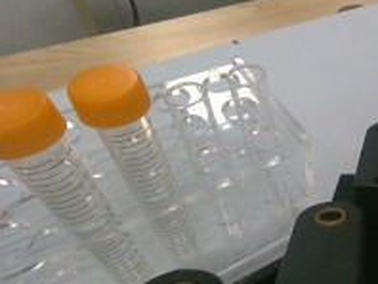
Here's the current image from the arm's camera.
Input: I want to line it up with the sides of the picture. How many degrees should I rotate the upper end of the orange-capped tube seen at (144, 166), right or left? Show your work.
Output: Ends: upper (96, 68); lower (188, 257)
Result: turn it right by 26 deg
